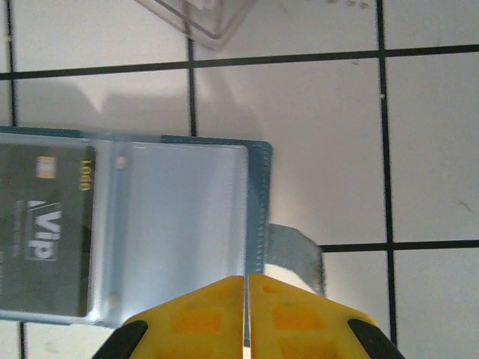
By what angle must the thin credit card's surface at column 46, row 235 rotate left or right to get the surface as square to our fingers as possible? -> Turn it 2 deg right
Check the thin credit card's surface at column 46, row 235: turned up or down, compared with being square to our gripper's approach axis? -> Up
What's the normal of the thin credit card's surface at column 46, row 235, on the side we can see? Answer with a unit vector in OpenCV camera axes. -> x=-0.05, y=0.01, z=-1.00
